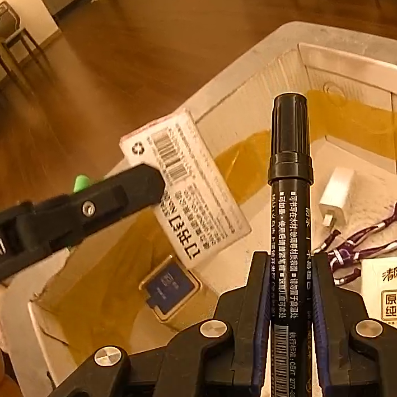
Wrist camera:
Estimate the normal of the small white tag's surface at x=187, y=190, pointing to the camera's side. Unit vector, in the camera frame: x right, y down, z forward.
[0.18, -0.06, -0.98]

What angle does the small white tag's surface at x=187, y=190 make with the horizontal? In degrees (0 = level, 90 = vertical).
52°

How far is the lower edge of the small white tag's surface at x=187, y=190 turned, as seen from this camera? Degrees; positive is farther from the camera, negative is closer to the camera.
-5

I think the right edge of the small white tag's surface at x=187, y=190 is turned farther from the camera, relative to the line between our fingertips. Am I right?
yes

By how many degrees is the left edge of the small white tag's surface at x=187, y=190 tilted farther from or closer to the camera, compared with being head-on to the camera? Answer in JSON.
{"direction": "closer", "degrees": 9}

